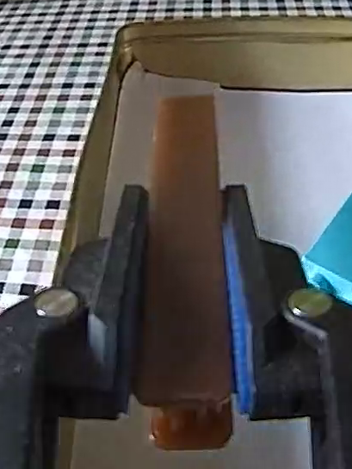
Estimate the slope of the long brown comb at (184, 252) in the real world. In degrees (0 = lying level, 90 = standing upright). 1°.
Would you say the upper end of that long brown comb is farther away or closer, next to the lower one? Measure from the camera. Farther away.
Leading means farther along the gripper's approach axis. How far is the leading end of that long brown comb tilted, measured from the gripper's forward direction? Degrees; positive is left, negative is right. -1
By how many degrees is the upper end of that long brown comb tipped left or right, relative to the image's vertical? 0°.
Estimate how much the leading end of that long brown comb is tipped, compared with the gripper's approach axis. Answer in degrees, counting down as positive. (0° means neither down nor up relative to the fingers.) -18
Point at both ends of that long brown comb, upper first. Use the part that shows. (185, 94) and (183, 408)
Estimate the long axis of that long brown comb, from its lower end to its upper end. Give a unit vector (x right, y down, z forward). [0.02, -0.78, 0.63]
